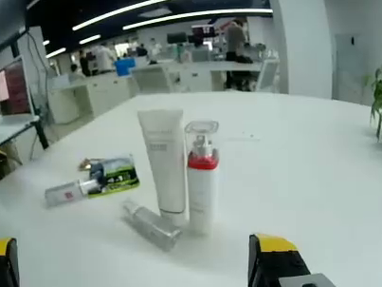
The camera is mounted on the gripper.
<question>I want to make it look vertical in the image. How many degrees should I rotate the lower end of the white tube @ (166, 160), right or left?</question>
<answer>turn it left by 10°</answer>
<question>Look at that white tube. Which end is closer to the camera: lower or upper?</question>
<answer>upper</answer>
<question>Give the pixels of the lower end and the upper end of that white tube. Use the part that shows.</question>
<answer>(175, 213) and (156, 108)</answer>
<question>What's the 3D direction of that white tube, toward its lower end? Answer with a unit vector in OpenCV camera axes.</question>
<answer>x=0.12, y=0.92, z=0.38</answer>
